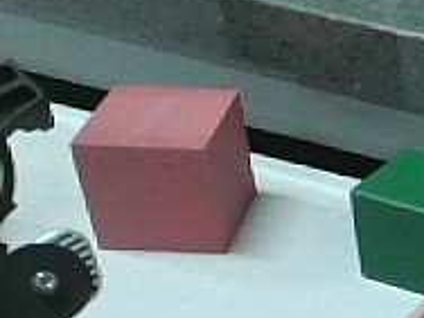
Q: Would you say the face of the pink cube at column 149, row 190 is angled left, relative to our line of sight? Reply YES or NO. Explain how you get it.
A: Normal (right, down, forward): (-0.30, 0.50, -0.81)
Result: YES
